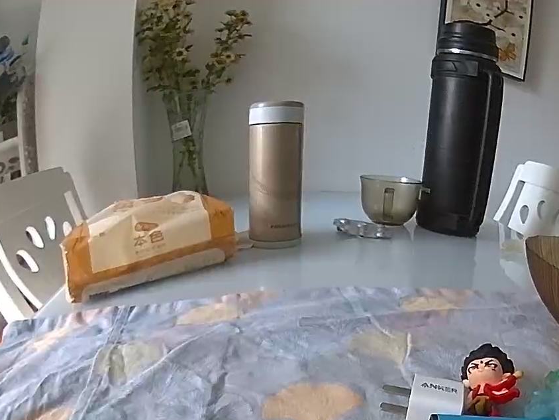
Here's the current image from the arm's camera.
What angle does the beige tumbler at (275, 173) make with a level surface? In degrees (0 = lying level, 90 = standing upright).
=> 89°
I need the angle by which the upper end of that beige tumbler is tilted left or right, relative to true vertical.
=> 0°
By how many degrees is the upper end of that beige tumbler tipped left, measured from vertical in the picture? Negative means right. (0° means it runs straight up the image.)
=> -1
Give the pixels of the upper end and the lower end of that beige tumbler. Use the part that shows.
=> (277, 101) and (274, 247)
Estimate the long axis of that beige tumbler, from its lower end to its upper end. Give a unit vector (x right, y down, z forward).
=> x=0.00, y=-0.99, z=-0.16
